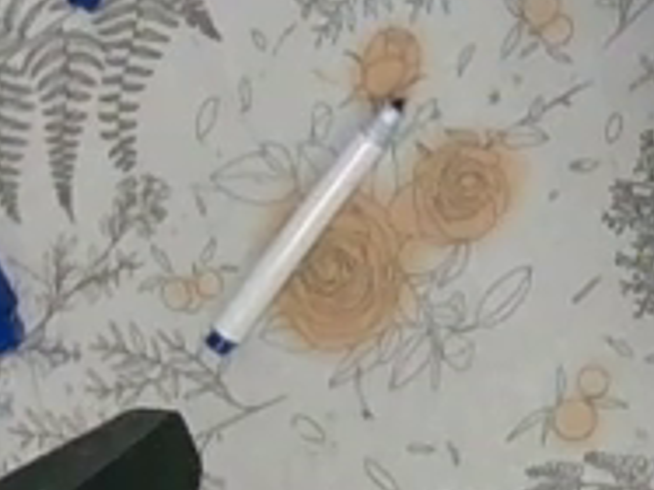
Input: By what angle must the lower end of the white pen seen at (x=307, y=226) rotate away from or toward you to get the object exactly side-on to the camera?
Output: Turn it 9 deg toward me.
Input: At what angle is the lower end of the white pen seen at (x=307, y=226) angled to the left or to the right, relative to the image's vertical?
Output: 37 deg left.
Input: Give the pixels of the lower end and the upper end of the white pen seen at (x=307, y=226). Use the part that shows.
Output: (x=211, y=351) and (x=400, y=102)
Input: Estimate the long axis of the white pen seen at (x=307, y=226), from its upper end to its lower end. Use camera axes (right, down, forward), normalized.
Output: [-0.59, 0.79, 0.17]
